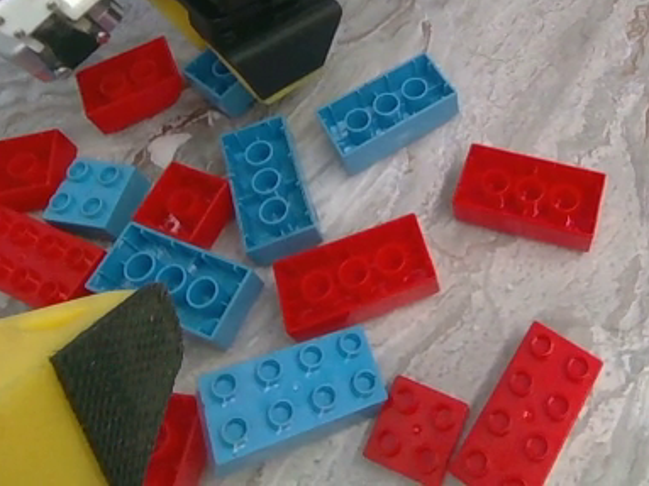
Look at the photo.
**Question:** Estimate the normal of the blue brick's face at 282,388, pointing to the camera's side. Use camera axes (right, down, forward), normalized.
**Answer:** (0.14, -0.48, -0.86)

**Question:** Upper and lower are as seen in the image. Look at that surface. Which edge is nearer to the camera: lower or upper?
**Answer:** Lower

